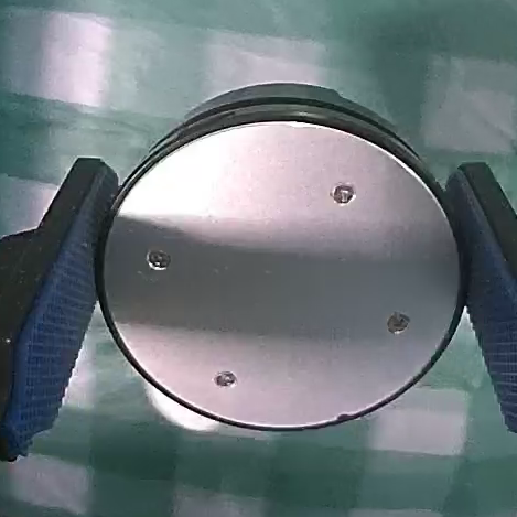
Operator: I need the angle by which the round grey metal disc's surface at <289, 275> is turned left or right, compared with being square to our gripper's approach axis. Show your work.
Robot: Normal (right, down, forward): x=-0.04, y=0.38, z=-0.92
Fingers: x=0.03, y=-0.59, z=0.81
Result: 1 degree left
